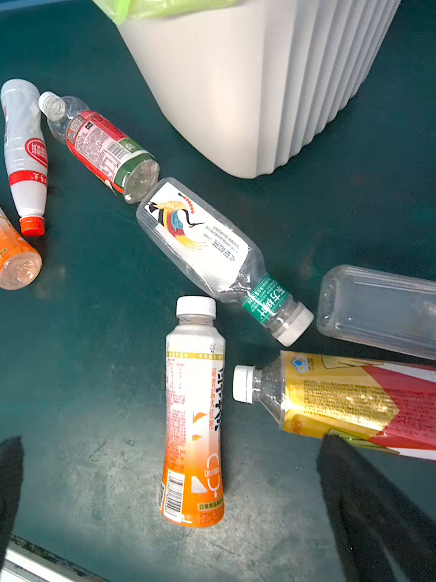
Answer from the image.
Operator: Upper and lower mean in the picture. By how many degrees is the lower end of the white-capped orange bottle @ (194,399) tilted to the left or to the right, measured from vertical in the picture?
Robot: 1° left.
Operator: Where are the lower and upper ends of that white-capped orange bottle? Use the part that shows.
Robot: (192,527) and (196,296)
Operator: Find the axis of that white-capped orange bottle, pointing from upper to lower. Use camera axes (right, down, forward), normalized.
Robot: (-0.01, 0.98, -0.21)
